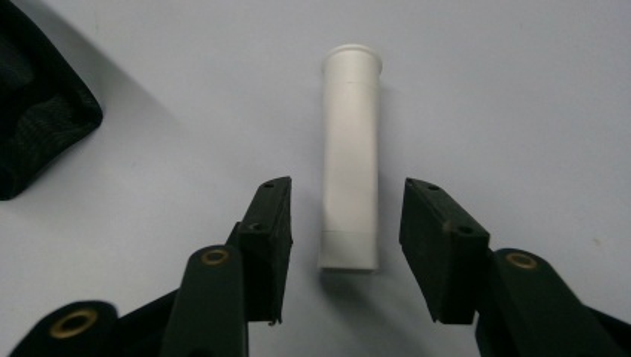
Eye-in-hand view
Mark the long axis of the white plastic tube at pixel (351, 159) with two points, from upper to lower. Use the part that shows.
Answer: (352, 45) and (350, 269)
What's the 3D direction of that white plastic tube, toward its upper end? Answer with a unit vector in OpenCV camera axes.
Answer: (0.05, -0.94, 0.35)
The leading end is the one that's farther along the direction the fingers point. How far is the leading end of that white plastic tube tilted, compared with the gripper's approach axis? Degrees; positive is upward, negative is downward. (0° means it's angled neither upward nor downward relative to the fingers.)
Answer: 51
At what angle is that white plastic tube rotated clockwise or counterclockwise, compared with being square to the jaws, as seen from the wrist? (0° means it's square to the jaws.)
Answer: 3 deg clockwise.
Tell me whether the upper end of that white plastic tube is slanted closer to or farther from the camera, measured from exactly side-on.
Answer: Farther from the camera.
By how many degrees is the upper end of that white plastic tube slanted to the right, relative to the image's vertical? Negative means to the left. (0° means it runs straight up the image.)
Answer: 1
